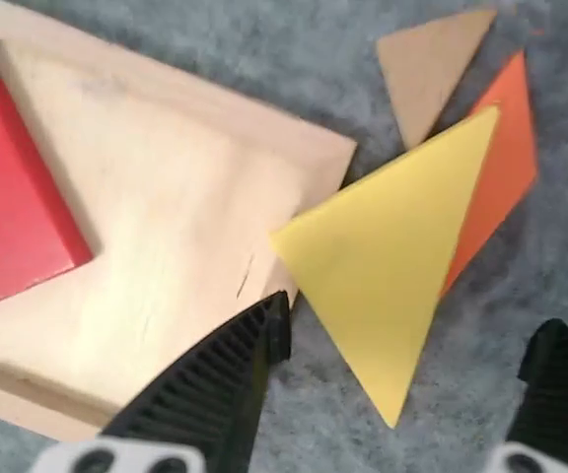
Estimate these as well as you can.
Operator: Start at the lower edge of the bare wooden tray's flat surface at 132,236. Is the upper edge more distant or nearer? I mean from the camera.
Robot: Nearer
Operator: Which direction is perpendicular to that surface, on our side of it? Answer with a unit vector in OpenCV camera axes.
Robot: [-0.07, 0.22, -0.97]
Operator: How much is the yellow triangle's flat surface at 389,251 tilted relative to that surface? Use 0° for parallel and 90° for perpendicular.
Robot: 5 deg
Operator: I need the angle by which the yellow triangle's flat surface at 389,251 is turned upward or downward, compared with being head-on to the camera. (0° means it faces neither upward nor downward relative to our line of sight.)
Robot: Down by 13 deg
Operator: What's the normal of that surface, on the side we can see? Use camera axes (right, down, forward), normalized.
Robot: [-0.15, 0.20, -0.97]
